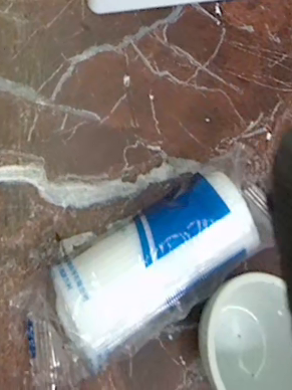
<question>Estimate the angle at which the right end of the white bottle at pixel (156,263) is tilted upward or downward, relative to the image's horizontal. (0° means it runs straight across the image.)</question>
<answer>37 degrees upward</answer>
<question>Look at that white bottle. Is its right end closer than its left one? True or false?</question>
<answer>false</answer>
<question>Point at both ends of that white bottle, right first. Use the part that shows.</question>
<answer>(244,196) and (64,332)</answer>
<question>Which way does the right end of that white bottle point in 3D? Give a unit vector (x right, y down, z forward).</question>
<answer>x=0.83, y=-0.51, z=0.22</answer>
